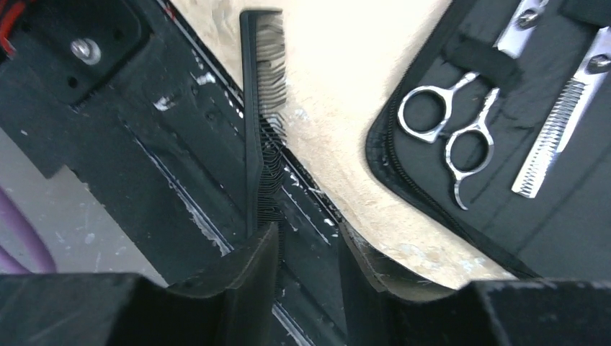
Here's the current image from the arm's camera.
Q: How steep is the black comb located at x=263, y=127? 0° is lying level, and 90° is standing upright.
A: 1 deg
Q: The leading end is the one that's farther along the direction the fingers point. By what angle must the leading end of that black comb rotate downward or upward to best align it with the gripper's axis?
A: turn it down by 50 deg
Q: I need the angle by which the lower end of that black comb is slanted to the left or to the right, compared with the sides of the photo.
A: left by 1 deg
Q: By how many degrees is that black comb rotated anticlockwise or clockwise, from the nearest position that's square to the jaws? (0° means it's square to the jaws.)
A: clockwise by 2 deg
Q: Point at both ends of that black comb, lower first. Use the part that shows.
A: x=262, y=235 and x=265, y=9
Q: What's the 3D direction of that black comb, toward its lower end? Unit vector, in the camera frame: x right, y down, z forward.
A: x=-0.03, y=0.99, z=0.10
